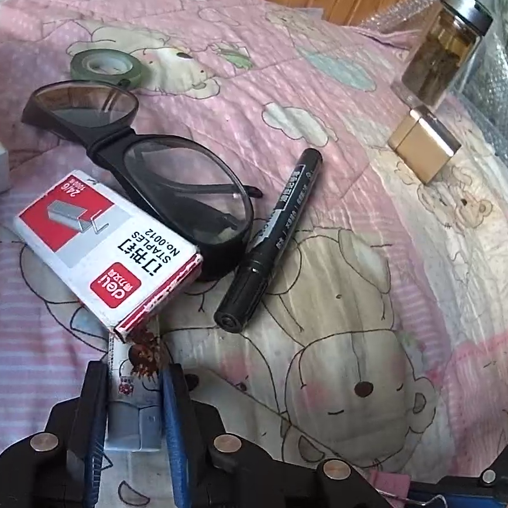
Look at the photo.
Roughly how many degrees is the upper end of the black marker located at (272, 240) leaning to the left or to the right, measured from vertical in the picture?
right by 27°
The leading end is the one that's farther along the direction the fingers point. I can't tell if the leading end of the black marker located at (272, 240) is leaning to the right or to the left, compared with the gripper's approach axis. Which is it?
right
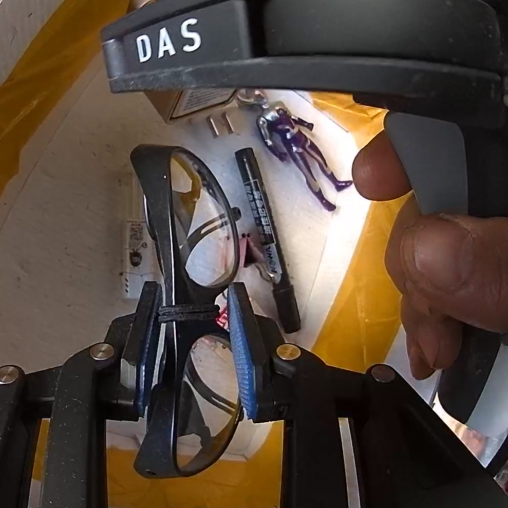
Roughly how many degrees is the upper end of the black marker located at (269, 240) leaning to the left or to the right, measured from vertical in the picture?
left by 16°
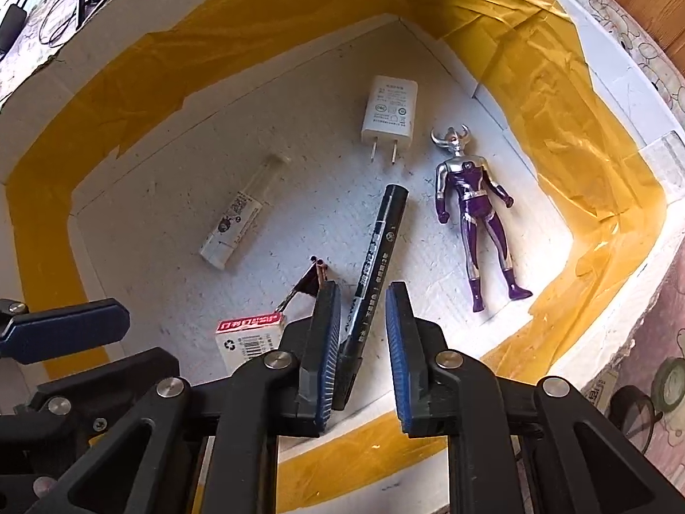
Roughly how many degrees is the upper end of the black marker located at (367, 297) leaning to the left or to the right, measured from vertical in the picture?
right by 16°
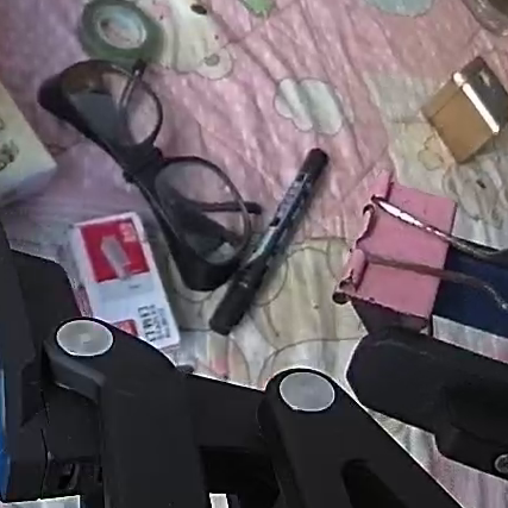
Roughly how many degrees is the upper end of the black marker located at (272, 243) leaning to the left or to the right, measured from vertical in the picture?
right by 31°
